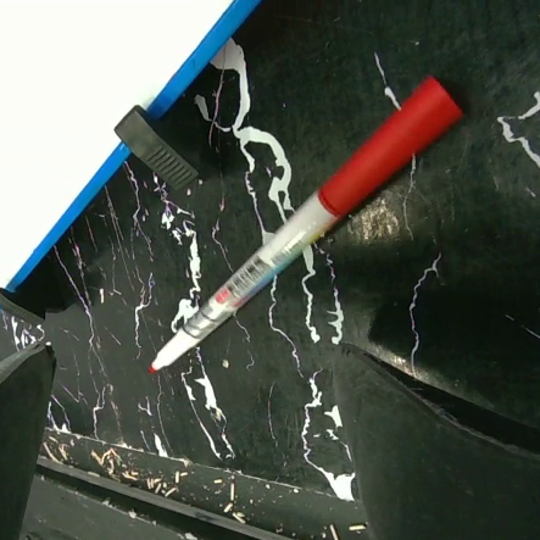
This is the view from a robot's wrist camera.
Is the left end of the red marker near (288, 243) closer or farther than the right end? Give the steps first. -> Ends: left (150, 371); right (448, 93)
Axis, right to left (right, down, forward): (-0.61, 0.55, 0.57)
Result: farther
